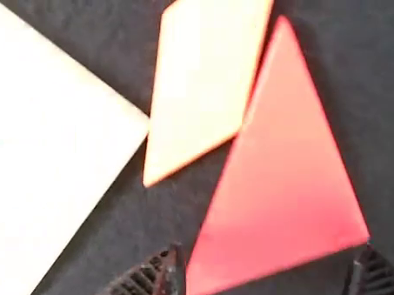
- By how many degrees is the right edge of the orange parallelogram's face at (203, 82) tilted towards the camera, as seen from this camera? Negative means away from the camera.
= 4
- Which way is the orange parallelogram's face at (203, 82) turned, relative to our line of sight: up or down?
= Down.
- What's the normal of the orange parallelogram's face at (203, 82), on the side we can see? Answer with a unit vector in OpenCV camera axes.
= (-0.09, 0.35, -0.93)
